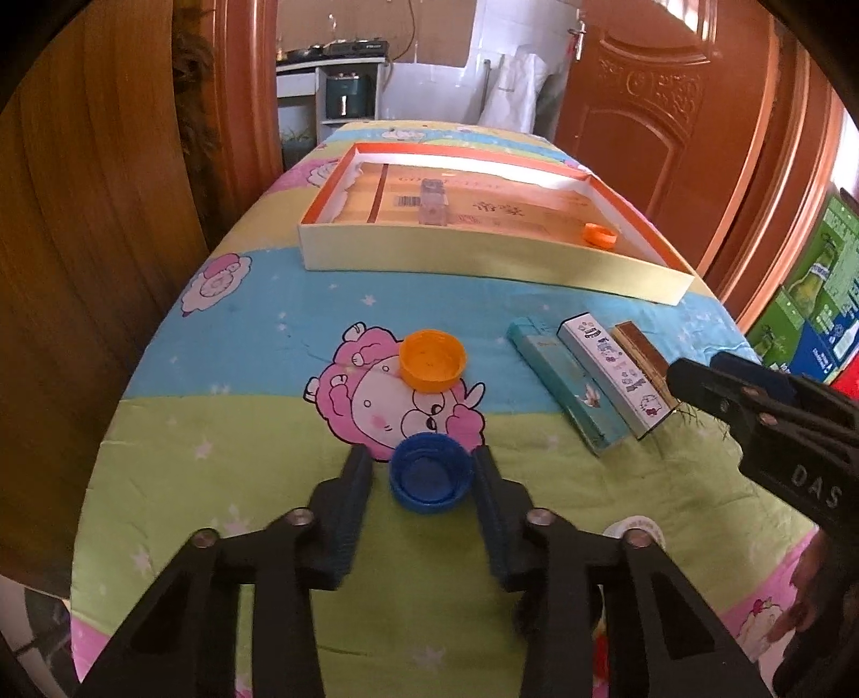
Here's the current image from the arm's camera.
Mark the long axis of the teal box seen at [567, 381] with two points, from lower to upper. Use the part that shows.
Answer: [614, 446] and [516, 318]
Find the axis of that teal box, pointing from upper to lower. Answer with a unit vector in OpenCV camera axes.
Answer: [0.43, 0.70, -0.57]
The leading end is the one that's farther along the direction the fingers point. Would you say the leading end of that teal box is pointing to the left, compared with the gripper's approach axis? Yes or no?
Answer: Yes
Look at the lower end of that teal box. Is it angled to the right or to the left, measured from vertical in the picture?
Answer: Right
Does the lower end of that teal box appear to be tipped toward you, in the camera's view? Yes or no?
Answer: Yes
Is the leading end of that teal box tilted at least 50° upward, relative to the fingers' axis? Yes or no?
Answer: No
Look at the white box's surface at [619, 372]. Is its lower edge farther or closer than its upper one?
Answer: Closer
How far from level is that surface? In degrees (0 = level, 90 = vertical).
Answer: 4°
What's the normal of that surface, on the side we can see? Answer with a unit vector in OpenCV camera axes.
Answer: [0.03, -0.64, -0.76]
